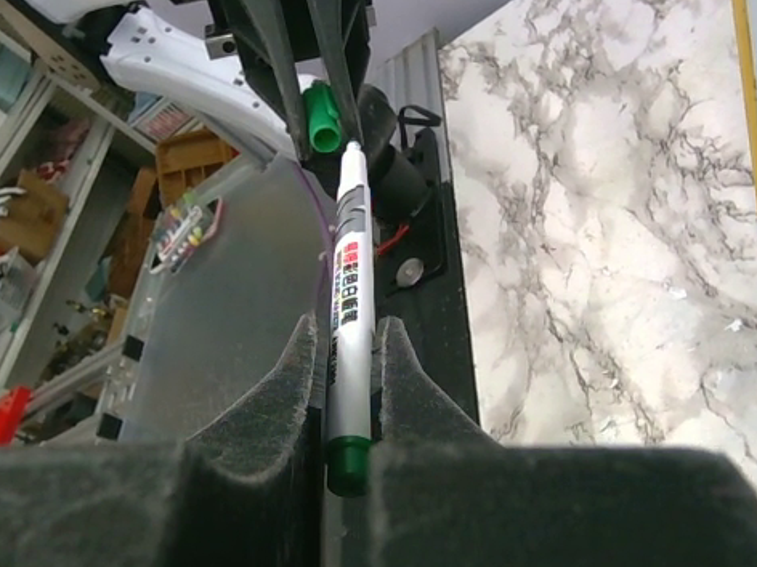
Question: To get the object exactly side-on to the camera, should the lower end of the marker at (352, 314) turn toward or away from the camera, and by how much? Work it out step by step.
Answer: Ends: lower (348, 495); upper (356, 141)
Axis, upper to lower (right, down, forward): x=0.02, y=0.60, z=-0.80
Result: turn it away from the camera by 56°

